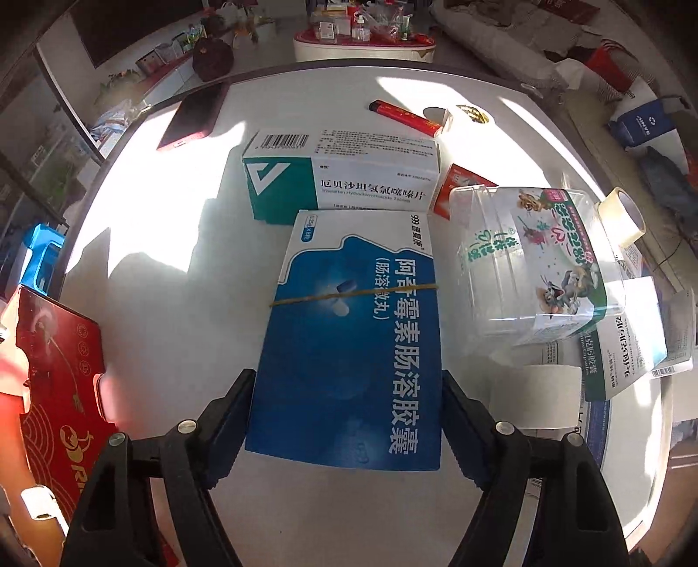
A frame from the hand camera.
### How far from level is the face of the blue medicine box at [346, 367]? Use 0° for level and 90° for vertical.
14 deg

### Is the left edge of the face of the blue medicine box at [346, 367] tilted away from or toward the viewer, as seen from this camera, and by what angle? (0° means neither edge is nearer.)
4 deg away

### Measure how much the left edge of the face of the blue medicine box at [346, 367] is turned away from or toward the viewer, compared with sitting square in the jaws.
5 deg away

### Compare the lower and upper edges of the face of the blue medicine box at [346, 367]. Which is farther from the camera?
upper

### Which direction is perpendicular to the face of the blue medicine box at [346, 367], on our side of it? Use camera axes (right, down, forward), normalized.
[-0.06, -0.60, -0.80]

